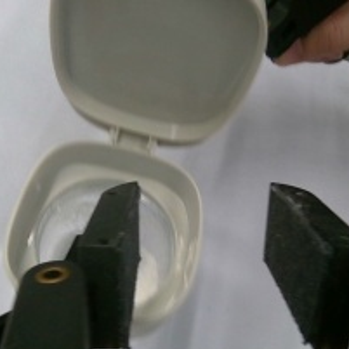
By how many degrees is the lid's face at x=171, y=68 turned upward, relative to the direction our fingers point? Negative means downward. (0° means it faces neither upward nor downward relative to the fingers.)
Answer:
-41
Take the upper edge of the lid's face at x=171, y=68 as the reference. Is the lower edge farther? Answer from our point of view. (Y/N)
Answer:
Y
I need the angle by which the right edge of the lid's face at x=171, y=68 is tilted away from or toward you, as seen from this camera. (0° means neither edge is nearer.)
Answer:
Toward me by 17 deg
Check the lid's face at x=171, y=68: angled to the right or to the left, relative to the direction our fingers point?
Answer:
To the left
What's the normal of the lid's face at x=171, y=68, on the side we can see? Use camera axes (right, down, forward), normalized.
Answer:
(-0.22, 0.78, -0.58)
